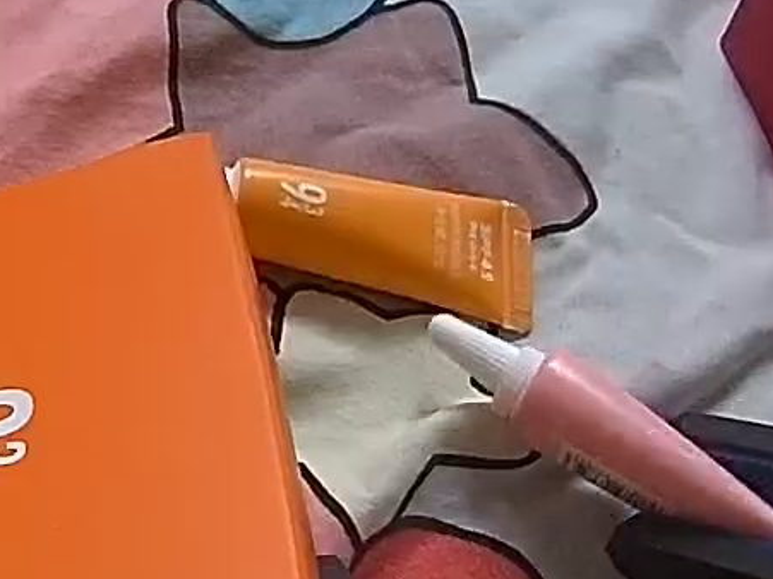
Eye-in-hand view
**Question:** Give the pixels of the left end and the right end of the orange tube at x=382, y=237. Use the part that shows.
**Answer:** x=220, y=202 and x=543, y=274

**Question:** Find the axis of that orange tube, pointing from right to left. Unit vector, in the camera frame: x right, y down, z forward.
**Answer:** x=-0.91, y=-0.18, z=-0.37

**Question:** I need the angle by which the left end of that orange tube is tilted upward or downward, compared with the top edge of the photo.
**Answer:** 13° upward.

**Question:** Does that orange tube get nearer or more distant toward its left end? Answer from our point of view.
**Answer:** Nearer.

